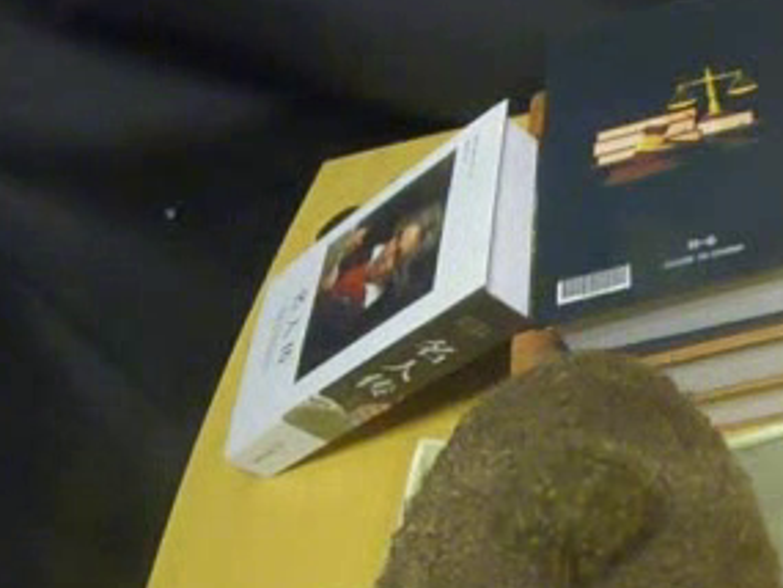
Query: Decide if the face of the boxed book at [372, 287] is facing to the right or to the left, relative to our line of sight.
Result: Left
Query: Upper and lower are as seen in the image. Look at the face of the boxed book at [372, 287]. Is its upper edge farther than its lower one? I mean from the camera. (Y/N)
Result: Y
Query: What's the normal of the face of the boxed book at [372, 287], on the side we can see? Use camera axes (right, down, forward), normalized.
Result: [-0.77, -0.47, -0.42]
